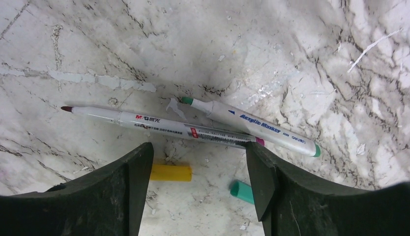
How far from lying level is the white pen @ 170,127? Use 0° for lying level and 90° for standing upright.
4°
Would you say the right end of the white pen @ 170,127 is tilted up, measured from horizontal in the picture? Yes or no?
no
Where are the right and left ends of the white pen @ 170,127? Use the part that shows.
263,145 and 61,106
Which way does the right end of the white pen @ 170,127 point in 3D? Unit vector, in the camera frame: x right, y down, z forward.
x=0.97, y=0.20, z=0.12
